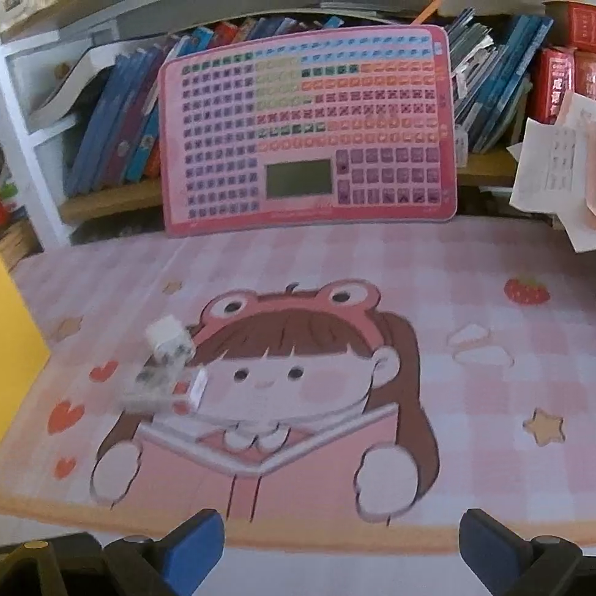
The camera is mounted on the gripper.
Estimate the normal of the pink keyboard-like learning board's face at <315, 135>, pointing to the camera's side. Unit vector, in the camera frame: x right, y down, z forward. x=-0.21, y=0.18, z=-0.96
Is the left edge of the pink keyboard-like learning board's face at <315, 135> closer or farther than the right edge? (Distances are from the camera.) farther
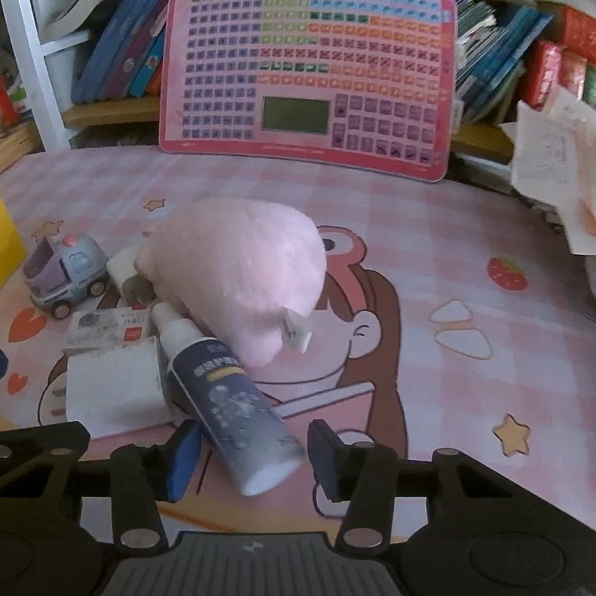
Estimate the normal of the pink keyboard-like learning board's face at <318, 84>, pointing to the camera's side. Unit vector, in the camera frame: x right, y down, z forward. x=-0.20, y=0.35, z=-0.92
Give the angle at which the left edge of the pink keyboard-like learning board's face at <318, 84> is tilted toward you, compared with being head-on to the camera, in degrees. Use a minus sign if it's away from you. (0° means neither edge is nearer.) -8
